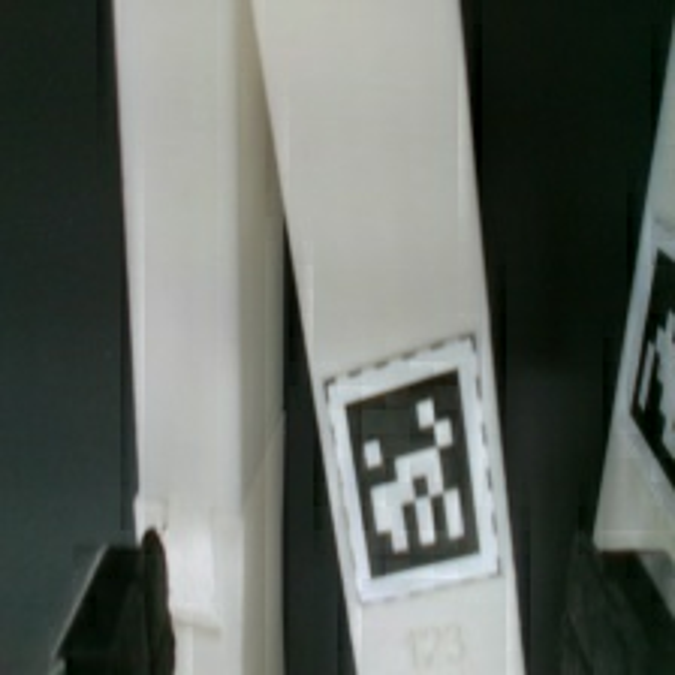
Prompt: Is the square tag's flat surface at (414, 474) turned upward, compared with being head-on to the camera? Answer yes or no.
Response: no

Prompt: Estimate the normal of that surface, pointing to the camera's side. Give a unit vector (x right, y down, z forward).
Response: [-0.16, 0.29, -0.94]

